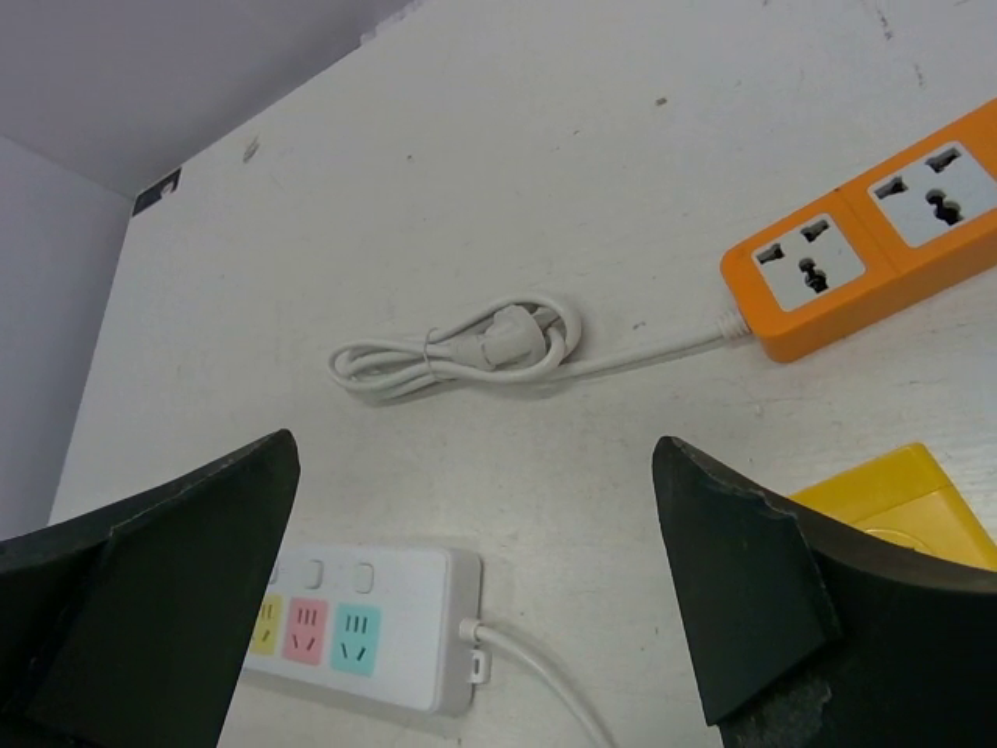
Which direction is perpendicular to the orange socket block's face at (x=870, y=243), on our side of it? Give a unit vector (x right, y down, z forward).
[-0.57, -0.30, -0.77]
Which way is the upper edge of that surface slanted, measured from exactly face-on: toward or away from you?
Away from me.
